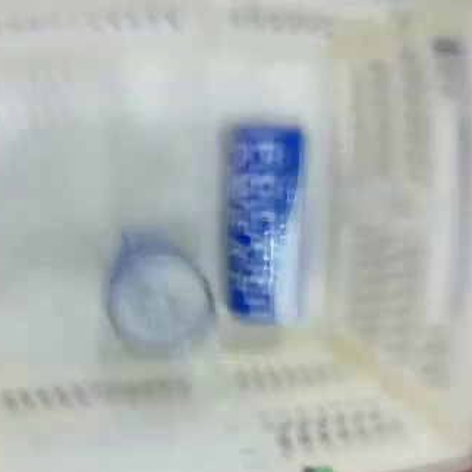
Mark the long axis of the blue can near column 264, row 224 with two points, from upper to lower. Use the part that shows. column 265, row 125 and column 260, row 323
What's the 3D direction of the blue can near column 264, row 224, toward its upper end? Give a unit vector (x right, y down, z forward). (0.03, -1.00, -0.09)
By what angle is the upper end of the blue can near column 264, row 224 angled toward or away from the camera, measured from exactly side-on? Toward the camera by 4°.
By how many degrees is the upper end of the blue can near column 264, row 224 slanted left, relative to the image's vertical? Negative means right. -1
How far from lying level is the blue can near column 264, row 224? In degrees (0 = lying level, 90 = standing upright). 2°.
